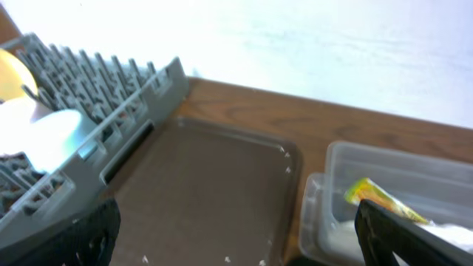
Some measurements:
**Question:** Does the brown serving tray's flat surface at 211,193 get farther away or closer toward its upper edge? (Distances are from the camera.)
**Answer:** farther away

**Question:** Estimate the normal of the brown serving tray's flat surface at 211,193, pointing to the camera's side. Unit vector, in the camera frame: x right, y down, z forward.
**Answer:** (-0.03, -0.70, -0.72)

